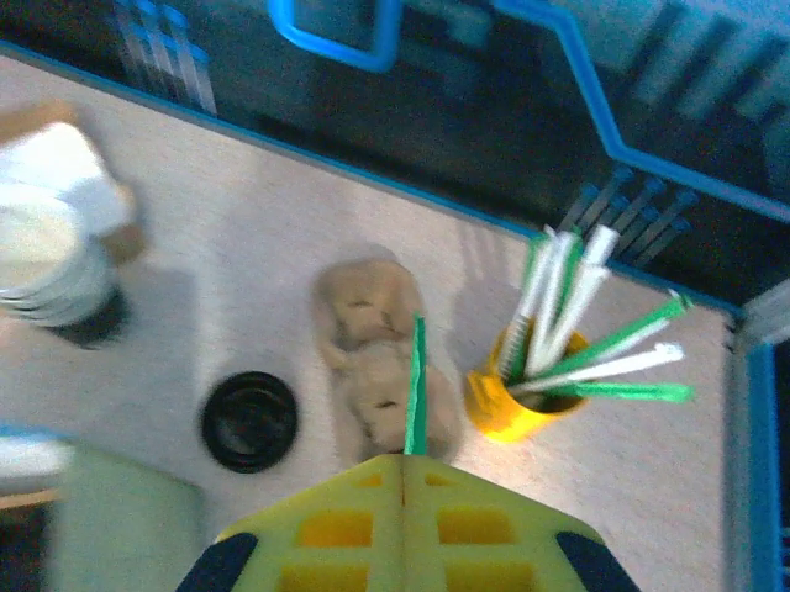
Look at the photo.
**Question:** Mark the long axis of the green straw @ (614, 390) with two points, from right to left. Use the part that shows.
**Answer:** (694, 392) and (543, 389)

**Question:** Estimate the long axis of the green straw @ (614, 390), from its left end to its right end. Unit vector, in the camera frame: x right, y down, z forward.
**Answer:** [0.60, -0.13, -0.79]

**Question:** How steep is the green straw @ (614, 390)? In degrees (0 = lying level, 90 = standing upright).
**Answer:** 56°

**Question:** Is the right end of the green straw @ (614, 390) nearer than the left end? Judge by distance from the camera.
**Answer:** yes

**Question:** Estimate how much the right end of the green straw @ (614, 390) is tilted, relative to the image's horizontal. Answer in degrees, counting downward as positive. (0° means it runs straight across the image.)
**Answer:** 1

